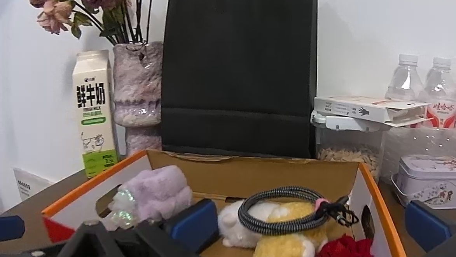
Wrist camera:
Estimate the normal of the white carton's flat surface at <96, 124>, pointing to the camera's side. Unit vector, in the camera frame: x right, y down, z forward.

[0.28, 0.19, -0.94]

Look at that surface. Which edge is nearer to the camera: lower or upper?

upper

